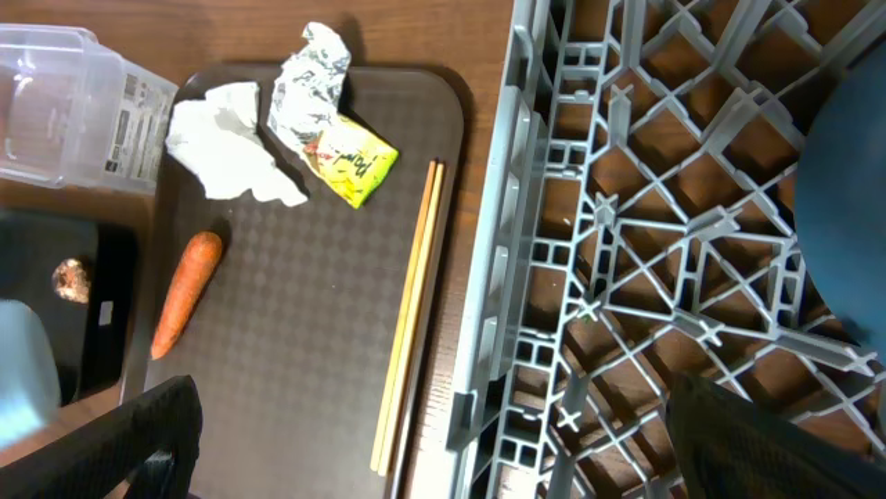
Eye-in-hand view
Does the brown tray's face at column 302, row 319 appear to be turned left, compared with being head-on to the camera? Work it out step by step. Normal (right, down, forward): (-0.34, -0.06, -0.94)
Result: yep
